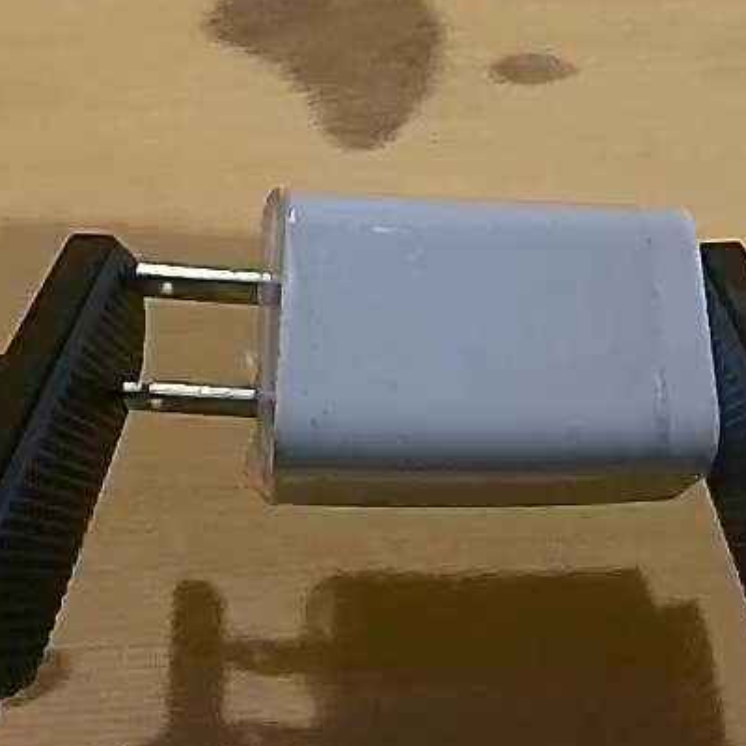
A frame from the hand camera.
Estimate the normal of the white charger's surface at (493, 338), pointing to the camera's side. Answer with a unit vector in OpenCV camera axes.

(0.05, -0.31, -0.95)

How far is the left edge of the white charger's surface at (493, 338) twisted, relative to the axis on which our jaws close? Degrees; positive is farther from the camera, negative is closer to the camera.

-3

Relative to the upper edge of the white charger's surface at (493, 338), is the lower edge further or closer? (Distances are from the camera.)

closer

